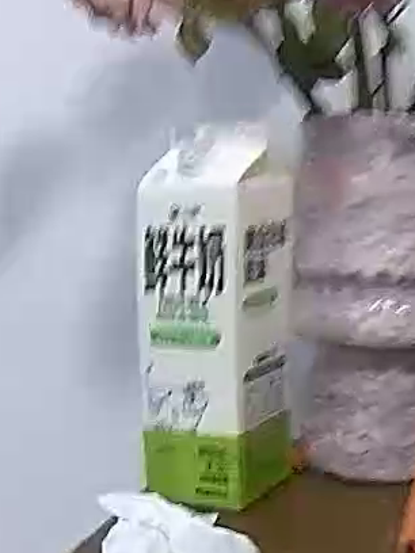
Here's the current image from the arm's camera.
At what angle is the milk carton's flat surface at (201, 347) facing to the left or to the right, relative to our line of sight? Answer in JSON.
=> {"direction": "left", "degrees": 30}
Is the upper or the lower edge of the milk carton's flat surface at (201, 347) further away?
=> Lower
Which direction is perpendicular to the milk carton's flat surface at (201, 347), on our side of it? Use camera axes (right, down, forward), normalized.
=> [-0.50, 0.12, -0.86]
